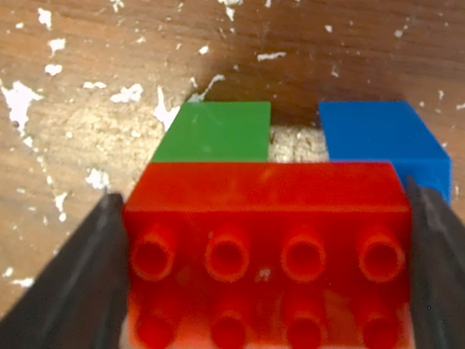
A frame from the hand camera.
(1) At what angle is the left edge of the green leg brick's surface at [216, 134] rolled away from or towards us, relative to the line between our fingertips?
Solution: 0 degrees.
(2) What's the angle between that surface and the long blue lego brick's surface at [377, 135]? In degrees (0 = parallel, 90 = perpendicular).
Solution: 4 degrees.
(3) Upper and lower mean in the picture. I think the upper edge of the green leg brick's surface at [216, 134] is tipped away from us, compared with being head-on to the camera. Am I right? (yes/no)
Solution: Yes.
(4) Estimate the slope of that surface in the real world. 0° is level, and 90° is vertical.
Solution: 88 degrees.
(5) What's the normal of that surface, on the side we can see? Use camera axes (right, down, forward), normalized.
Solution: [-0.01, -0.85, -0.52]
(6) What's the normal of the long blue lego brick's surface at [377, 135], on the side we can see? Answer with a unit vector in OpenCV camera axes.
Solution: [-0.07, -0.86, -0.50]
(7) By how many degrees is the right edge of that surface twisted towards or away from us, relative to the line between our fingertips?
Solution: 4 degrees towards us.
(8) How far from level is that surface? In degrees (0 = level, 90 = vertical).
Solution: 89 degrees.
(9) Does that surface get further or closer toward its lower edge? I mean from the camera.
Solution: Closer.
